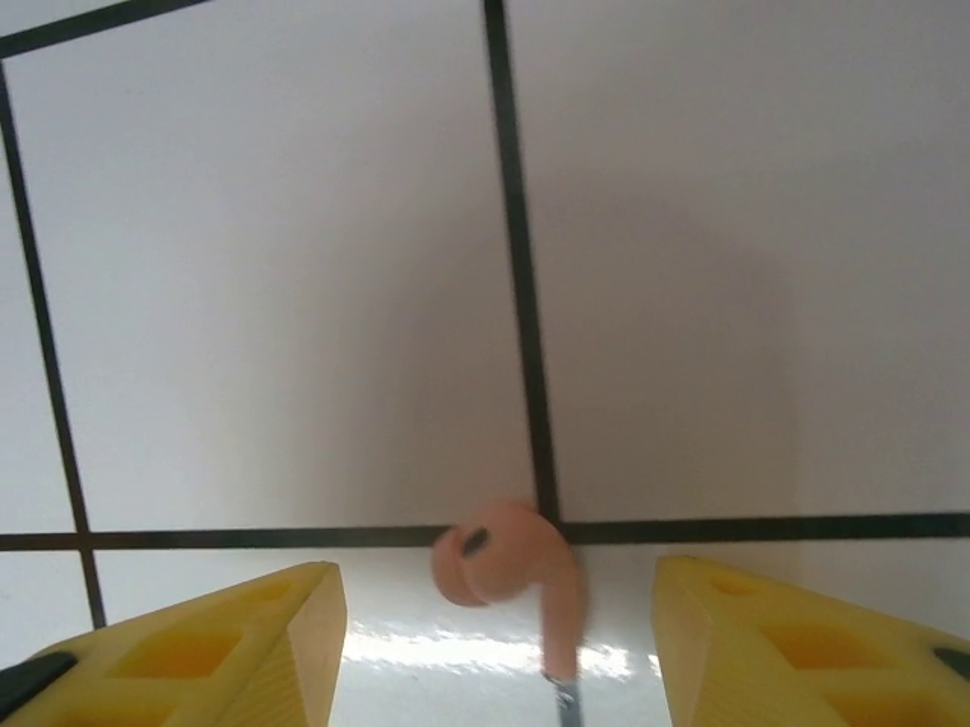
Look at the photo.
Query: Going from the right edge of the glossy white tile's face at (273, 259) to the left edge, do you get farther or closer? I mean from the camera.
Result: Farther
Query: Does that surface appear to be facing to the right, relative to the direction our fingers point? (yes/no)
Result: No
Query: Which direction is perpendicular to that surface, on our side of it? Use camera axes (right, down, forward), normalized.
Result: (-0.24, 0.11, -0.96)
